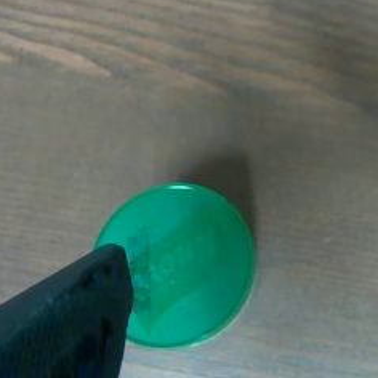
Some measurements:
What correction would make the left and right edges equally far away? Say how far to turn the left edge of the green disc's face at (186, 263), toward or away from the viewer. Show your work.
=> Normal (right, down, forward): [0.01, -0.25, -0.97]
Result: 0°
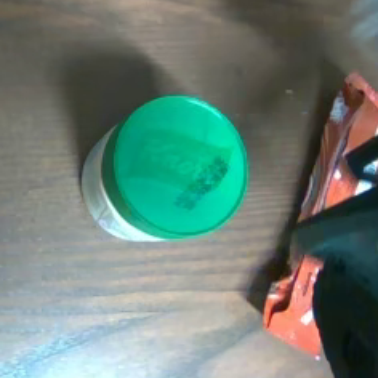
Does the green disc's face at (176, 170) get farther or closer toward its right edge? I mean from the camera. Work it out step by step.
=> Normal (right, down, forward): [0.34, -0.11, -0.93]
Result: farther
